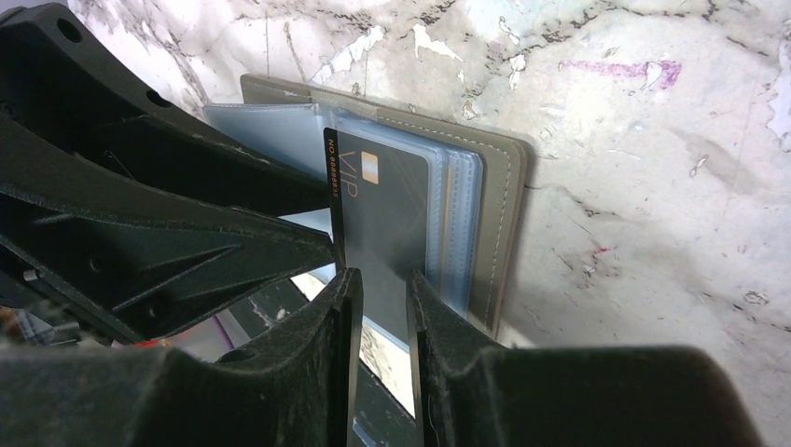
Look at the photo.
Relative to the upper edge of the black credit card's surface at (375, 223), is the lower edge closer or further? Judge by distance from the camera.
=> Further
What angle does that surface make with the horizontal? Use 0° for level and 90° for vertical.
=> 2°
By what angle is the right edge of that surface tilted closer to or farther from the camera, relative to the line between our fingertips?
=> Closer to the camera by 43°
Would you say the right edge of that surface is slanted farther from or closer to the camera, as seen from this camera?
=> Closer to the camera
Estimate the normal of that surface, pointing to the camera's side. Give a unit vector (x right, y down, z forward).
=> x=-0.68, y=0.36, z=-0.64
